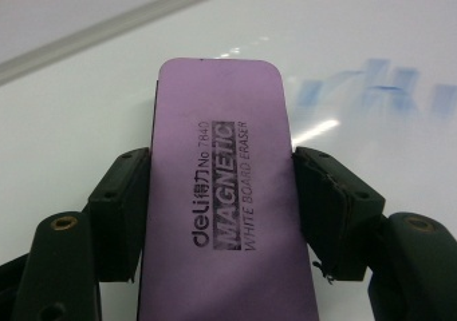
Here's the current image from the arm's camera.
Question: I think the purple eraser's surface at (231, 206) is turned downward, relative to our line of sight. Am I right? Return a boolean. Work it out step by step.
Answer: Normal (right, down, forward): [0.14, -0.42, -0.90]
Result: false

